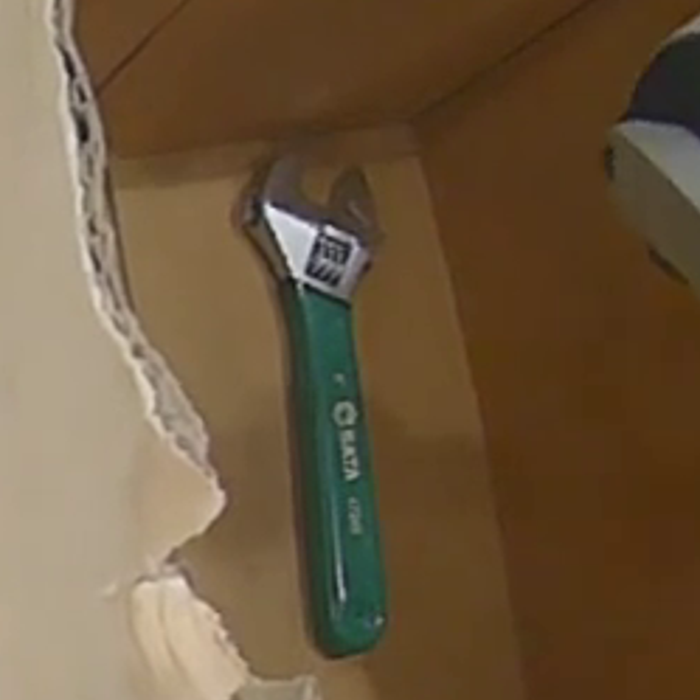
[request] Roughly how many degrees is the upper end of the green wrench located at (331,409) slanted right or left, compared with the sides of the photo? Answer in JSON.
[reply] {"direction": "left", "degrees": 4}
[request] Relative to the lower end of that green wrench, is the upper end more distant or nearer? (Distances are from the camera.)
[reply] More distant
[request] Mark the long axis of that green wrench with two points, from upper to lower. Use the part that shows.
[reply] (308,148) and (346,656)
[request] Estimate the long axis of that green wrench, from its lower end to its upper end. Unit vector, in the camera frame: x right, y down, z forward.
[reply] (-0.14, -0.95, 0.29)
